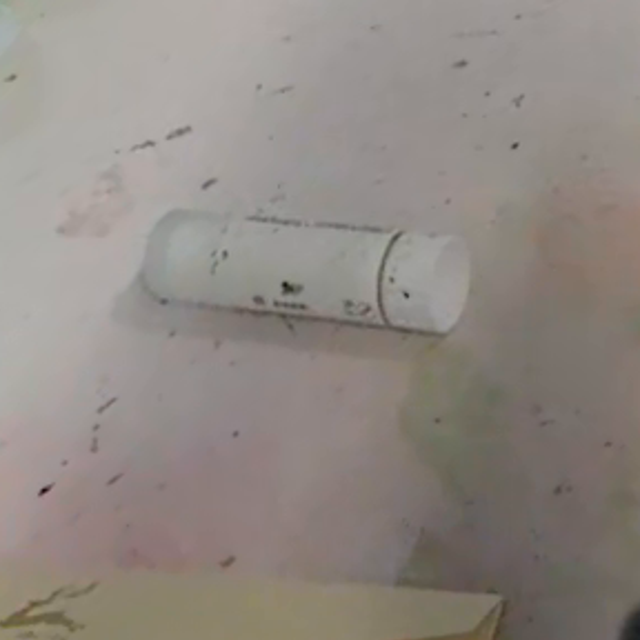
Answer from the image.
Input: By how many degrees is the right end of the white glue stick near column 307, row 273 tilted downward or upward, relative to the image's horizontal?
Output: 7 degrees down
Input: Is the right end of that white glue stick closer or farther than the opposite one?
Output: closer
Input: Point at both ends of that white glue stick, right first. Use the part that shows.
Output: column 466, row 292 and column 141, row 255
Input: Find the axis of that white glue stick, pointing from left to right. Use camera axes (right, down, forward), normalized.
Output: [0.85, 0.13, -0.51]
